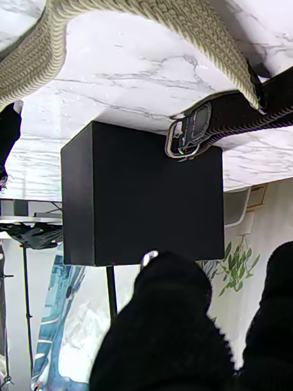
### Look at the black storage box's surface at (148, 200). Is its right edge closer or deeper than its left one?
deeper

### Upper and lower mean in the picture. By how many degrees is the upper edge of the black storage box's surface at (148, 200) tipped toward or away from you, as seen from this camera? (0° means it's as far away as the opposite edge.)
away from me by 4 degrees

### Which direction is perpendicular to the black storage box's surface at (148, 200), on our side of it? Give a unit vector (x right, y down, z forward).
(0.35, -0.08, -0.93)

